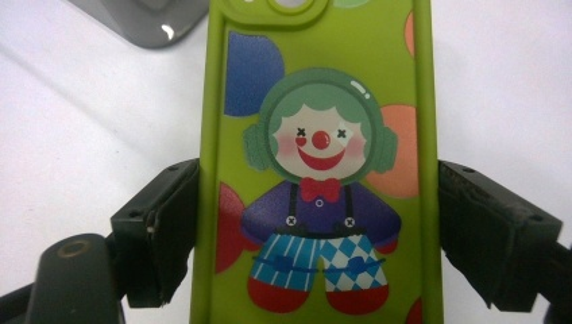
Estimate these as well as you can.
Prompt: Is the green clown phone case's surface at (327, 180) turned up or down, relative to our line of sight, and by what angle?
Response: 3 degrees up

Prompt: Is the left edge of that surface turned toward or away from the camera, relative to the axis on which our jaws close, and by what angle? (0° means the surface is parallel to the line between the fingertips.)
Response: 4 degrees away

